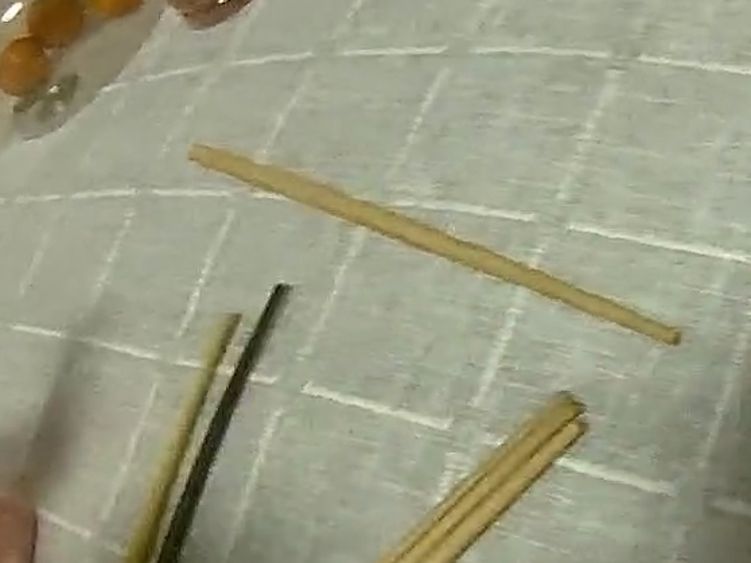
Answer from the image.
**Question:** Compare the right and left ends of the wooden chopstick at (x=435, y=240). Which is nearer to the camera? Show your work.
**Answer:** Ends: left (x=190, y=151); right (x=679, y=341)
Axis, right to left (right, down, forward): [-0.69, -0.31, 0.66]
Result: Right

